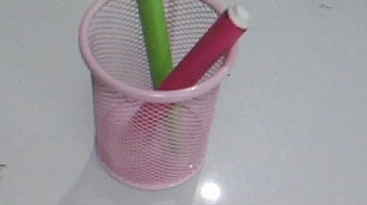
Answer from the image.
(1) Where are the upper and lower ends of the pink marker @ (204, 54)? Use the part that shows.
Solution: (246, 11) and (164, 95)
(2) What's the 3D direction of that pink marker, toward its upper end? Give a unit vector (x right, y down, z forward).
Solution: [0.62, -0.58, -0.54]
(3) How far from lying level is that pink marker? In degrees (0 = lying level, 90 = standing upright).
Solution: 57 deg
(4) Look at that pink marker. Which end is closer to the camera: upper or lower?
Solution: upper
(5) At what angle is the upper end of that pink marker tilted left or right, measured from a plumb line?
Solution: 32 deg right
